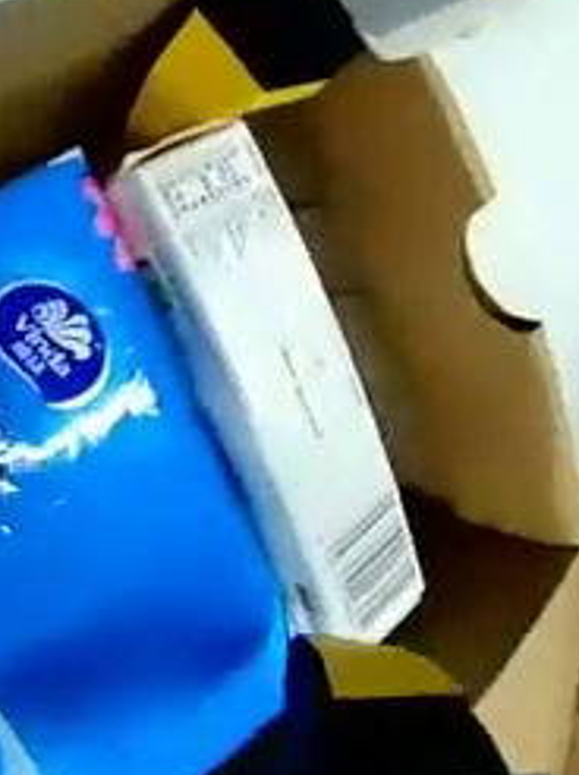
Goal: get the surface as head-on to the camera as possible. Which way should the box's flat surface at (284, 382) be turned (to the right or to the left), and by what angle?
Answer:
turn it to the left by 40 deg
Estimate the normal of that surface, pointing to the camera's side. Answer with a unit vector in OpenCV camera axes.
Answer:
[0.65, 0.02, -0.76]
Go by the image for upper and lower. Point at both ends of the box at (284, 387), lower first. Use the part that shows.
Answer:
(367, 645) and (173, 139)
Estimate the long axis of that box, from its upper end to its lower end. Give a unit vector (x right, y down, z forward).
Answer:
[0.35, 0.88, 0.33]
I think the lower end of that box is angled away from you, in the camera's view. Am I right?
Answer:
yes
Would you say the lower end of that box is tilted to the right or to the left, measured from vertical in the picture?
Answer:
to the right
